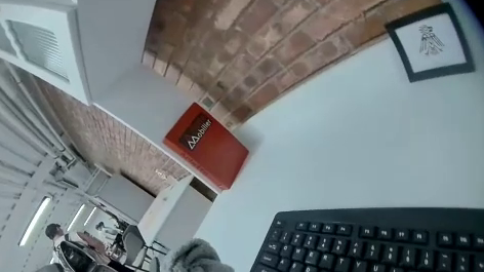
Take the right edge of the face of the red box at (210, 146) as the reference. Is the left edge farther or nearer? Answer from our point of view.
Nearer.

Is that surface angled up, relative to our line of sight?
Yes.

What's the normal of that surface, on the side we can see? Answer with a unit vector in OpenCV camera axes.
(0.63, -0.36, -0.69)

